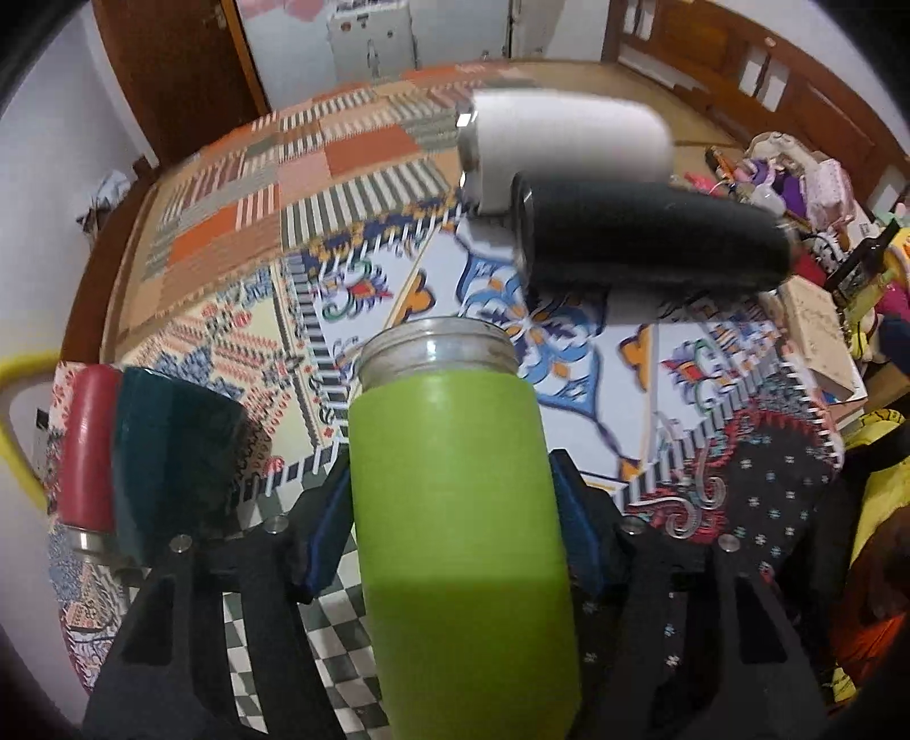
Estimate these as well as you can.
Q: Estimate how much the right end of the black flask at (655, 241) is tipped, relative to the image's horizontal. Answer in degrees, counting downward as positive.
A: 7
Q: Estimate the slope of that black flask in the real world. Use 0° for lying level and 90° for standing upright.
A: 3°
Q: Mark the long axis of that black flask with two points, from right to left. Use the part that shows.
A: (793, 268) and (512, 231)
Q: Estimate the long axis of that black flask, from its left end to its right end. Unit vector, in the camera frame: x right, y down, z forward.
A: x=1.00, y=-0.04, z=0.01
